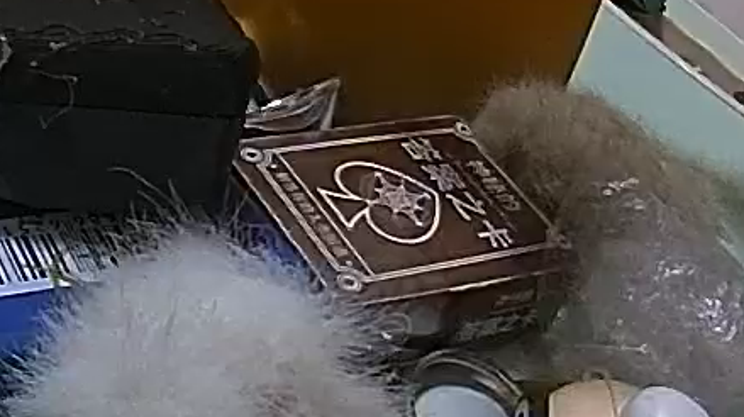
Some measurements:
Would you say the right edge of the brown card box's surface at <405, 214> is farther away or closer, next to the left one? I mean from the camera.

Farther away.

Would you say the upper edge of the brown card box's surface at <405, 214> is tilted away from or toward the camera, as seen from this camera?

Away.

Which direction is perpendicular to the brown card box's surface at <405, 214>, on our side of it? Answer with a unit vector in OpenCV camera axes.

(0.32, -0.75, -0.58)

